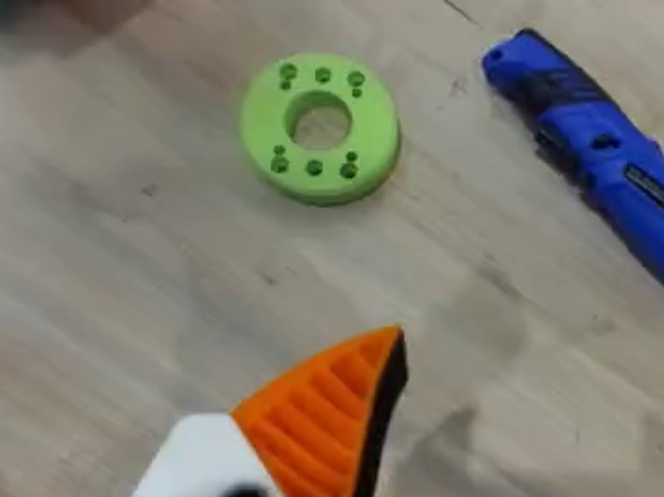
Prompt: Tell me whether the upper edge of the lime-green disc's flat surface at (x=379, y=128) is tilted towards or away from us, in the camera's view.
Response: away from us

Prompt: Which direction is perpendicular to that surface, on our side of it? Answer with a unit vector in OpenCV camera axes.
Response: [-0.15, -0.26, -0.95]

